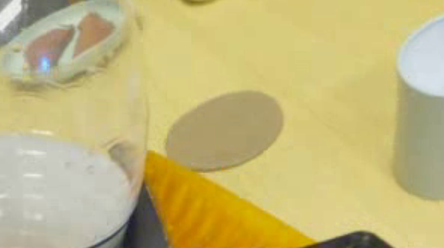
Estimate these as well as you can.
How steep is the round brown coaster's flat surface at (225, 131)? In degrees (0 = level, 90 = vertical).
0°
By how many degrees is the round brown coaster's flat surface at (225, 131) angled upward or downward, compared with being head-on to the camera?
47° upward
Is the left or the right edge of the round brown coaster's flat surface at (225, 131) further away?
the left edge
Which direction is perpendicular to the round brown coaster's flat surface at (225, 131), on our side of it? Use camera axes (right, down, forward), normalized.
(-0.19, -0.73, -0.65)
